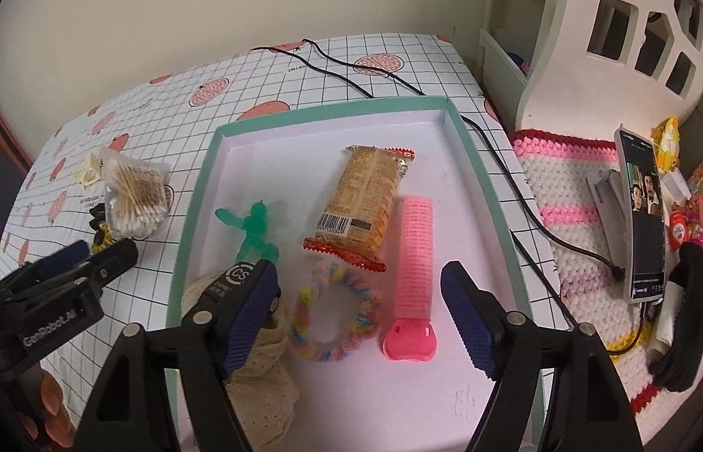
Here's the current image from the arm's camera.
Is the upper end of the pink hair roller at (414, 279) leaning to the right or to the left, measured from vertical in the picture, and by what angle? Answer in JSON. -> {"direction": "right", "degrees": 3}
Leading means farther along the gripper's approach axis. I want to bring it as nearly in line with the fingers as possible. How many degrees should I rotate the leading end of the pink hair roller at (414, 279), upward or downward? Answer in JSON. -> {"turn": "down", "degrees": 40}
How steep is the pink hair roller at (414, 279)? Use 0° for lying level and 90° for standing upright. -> 1 deg
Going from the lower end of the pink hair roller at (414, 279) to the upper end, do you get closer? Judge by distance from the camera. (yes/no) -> no
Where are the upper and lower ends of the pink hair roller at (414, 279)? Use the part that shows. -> (417, 196) and (407, 361)
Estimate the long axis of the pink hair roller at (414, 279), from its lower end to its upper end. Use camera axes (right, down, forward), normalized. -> x=0.15, y=-0.87, z=0.46
